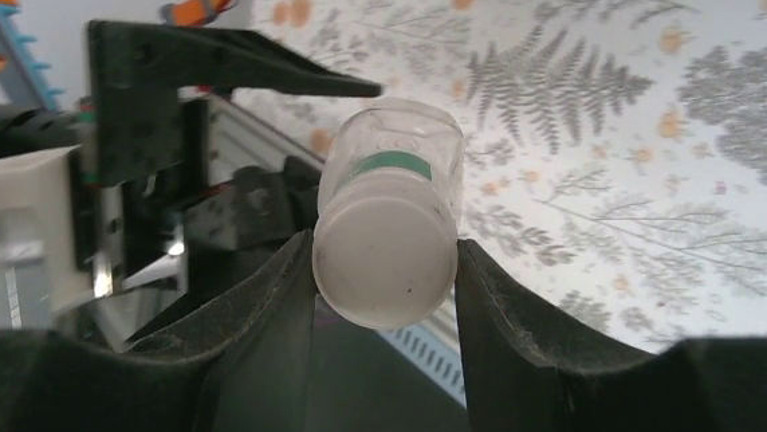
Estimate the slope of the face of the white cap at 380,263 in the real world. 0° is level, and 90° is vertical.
43 deg
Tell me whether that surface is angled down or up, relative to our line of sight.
down
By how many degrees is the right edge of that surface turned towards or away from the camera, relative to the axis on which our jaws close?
0 deg
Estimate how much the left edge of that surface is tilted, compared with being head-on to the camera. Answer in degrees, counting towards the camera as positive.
-2
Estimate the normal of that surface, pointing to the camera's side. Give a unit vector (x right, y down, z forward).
x=-0.02, y=0.30, z=-0.96
